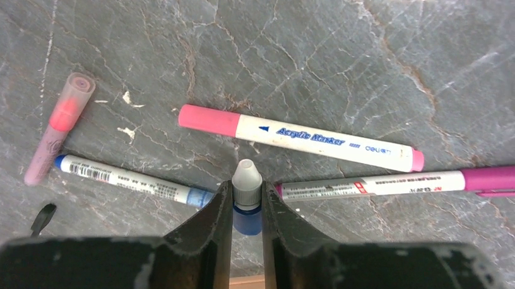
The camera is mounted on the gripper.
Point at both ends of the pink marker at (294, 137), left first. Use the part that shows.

(179, 113) and (423, 163)

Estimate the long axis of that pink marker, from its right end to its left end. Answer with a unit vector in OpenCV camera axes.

(-0.98, -0.20, 0.05)

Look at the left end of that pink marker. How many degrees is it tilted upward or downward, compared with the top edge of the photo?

12° upward

